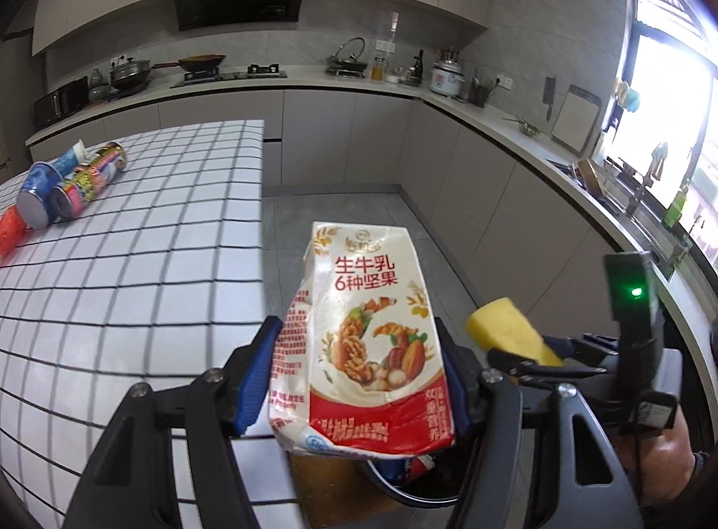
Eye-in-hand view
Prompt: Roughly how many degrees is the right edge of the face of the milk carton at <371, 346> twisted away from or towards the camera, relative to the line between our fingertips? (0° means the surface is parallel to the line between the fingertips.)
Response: Towards the camera by 2°.

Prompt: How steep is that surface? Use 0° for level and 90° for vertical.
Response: 11°.

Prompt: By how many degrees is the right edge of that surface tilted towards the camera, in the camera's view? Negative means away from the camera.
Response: -3

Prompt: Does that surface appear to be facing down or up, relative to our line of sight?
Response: Up.

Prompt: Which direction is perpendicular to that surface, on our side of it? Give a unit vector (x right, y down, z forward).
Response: [0.01, -0.64, -0.77]

